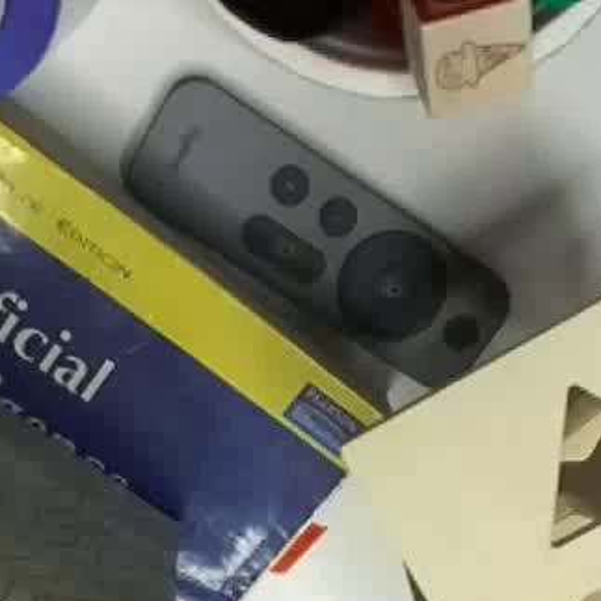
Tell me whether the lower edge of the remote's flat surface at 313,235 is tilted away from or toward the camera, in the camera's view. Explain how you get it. Normal (right, down, forward): (0.06, 0.25, -0.97)
Result: away
